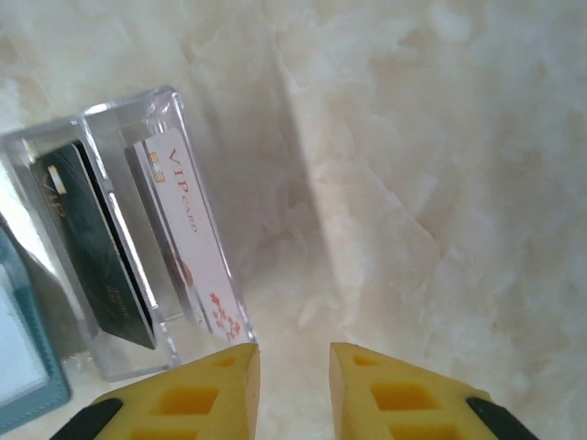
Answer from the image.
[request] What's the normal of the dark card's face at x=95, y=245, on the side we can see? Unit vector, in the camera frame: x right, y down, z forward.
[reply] [-0.55, 0.34, -0.76]
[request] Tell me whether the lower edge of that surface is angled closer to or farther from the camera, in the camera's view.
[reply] farther
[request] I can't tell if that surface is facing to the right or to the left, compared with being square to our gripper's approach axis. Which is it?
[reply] left
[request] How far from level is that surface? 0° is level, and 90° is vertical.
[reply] 45 degrees
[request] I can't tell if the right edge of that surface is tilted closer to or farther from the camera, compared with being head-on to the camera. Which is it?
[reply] closer
